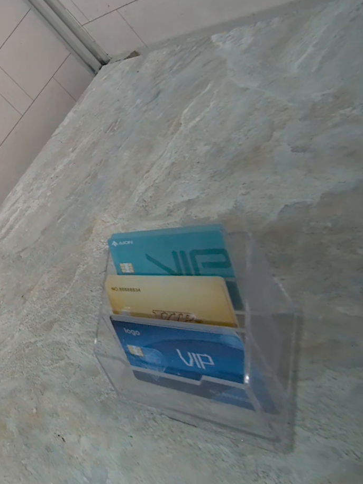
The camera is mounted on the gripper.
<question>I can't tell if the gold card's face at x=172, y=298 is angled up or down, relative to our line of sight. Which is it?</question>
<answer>up</answer>
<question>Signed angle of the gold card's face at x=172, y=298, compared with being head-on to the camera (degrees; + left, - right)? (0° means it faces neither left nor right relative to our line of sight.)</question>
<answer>29</answer>
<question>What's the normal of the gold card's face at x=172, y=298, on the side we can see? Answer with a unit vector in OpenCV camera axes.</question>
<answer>[-0.46, -0.21, -0.86]</answer>
